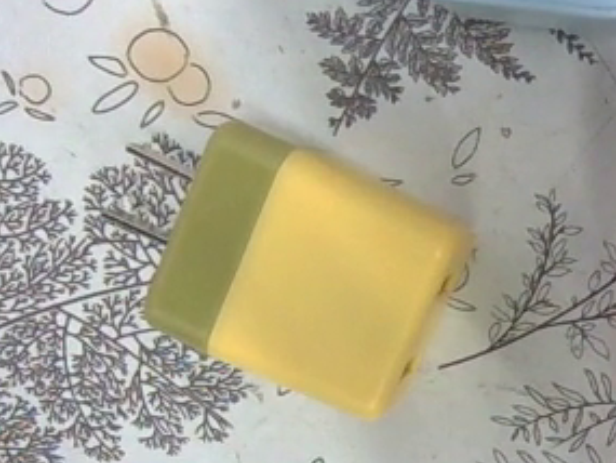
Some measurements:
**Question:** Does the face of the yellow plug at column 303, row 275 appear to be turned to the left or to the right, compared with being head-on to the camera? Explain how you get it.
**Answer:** Normal (right, down, forward): x=-0.30, y=0.06, z=-0.95
Result: To the left.

